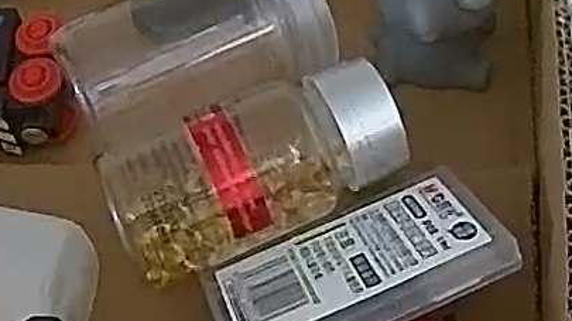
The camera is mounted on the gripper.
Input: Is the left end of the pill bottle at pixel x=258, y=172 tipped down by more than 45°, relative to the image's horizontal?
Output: no
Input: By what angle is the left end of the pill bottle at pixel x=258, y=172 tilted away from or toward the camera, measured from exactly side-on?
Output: 7° toward
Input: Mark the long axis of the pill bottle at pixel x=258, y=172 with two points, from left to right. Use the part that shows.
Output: x=122, y=239 and x=395, y=104
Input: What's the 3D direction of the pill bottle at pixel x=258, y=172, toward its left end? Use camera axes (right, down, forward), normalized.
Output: [-0.89, 0.44, -0.15]
